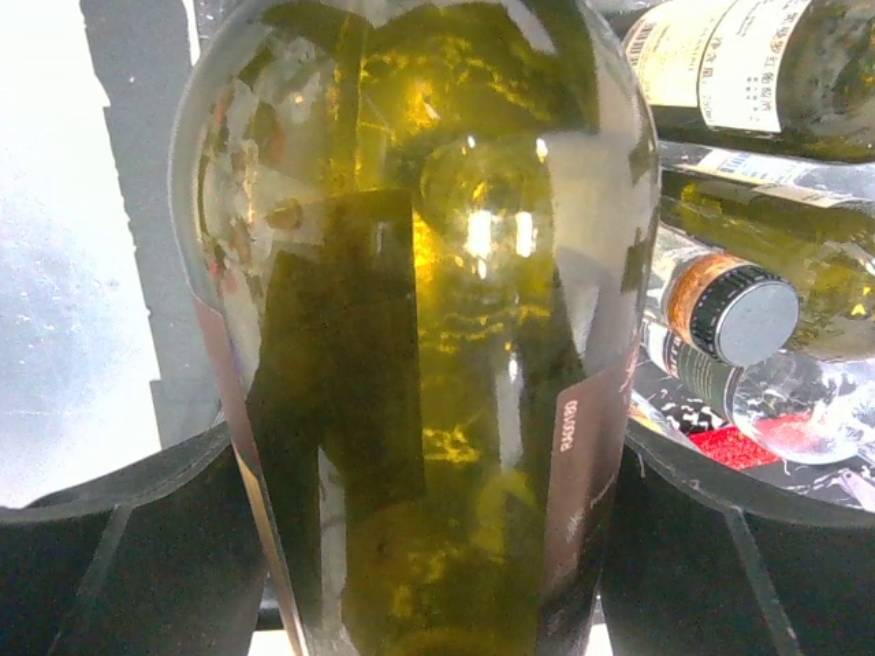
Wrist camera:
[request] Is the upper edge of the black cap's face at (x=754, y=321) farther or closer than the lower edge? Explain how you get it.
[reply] Normal (right, down, forward): (0.21, 0.39, -0.90)
Result: Closer
